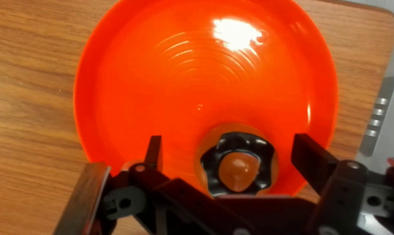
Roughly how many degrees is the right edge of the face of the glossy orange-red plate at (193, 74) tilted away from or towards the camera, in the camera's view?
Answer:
towards by 2°
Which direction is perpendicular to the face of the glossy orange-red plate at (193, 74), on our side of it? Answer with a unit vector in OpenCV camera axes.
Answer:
[-0.02, 0.15, -0.99]
